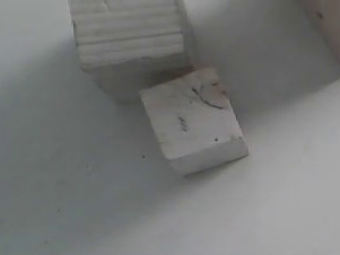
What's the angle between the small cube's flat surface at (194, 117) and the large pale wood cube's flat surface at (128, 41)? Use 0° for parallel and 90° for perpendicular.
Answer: 1 degree
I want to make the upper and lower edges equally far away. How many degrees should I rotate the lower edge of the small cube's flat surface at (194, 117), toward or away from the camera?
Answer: turn it 17 degrees away from the camera
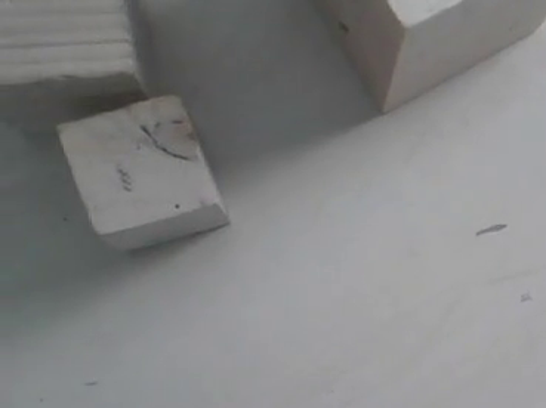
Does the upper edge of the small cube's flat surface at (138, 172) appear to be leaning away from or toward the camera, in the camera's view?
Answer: away from the camera
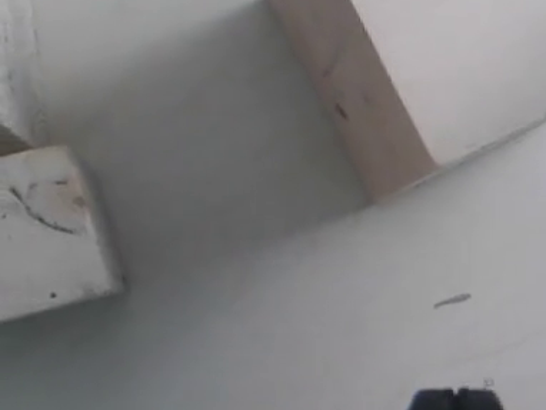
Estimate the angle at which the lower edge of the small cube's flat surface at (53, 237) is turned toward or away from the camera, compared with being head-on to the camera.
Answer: 3 degrees toward the camera
